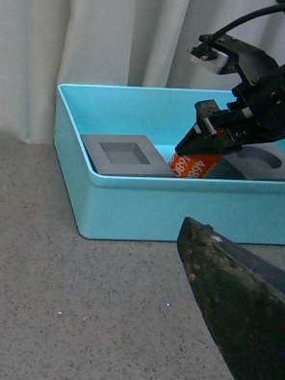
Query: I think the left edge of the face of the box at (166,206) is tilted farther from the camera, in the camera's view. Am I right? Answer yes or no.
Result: No
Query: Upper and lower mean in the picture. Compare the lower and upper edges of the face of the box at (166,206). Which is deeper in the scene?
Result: The lower edge
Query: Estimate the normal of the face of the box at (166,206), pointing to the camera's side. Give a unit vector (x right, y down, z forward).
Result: [0.25, 0.69, -0.68]
